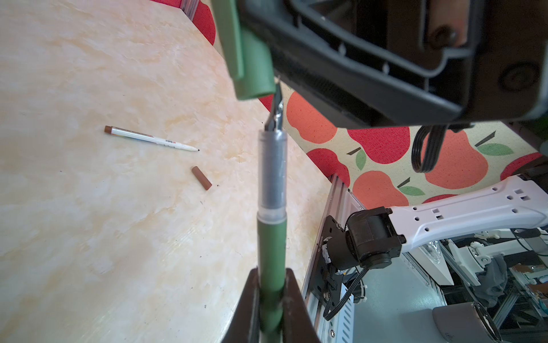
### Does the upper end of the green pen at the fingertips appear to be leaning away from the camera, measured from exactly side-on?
no

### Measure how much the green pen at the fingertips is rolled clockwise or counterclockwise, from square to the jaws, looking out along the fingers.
0°

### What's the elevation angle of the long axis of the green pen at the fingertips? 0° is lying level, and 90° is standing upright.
42°

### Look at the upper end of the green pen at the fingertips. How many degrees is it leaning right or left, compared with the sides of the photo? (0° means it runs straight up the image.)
0°

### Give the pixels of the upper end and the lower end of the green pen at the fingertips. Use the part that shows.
(273, 83) and (271, 342)

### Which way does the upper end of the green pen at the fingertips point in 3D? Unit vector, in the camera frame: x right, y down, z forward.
x=0.01, y=-0.97, z=-0.26

